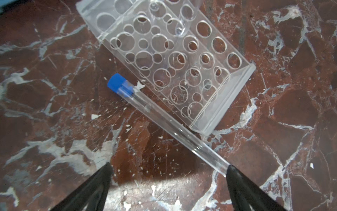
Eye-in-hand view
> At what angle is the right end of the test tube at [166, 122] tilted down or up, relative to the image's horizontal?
38 degrees down
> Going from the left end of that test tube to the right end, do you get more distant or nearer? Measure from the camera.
more distant
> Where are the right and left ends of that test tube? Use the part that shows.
[228, 171] and [110, 77]
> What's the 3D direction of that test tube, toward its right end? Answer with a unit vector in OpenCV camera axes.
x=0.79, y=0.60, z=0.14
